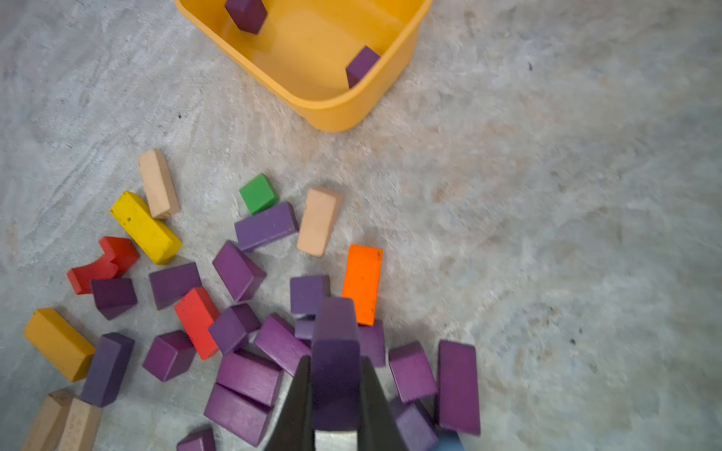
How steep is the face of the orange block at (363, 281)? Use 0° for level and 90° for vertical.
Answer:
4 degrees
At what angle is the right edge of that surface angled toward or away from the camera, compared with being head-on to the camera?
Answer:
toward the camera by 2 degrees
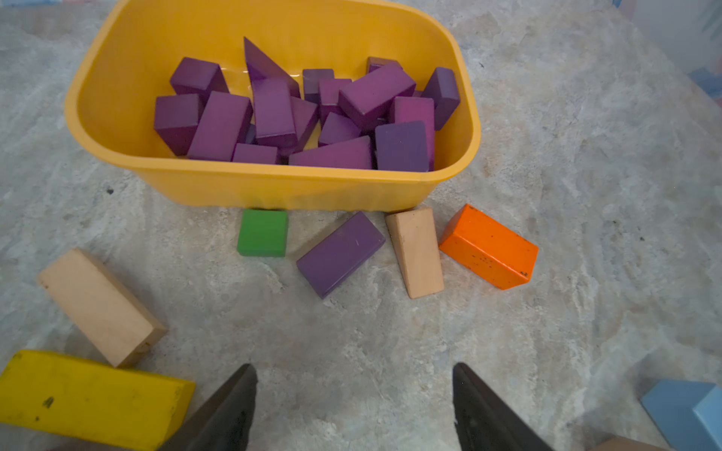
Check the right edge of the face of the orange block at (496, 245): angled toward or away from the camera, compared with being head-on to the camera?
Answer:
away from the camera
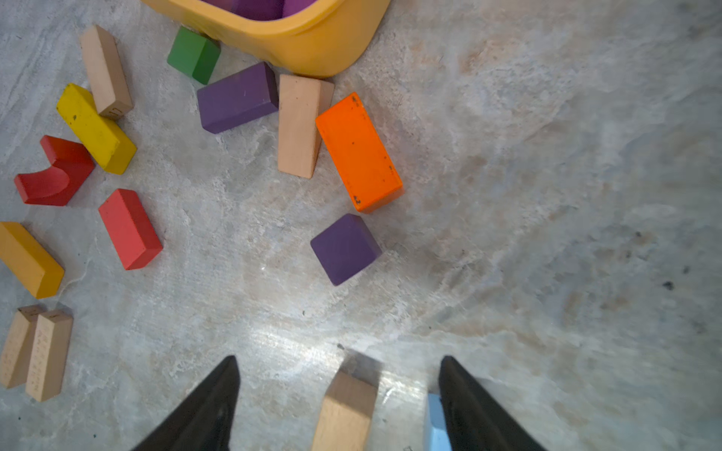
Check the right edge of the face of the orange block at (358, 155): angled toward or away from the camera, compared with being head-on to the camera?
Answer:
toward the camera
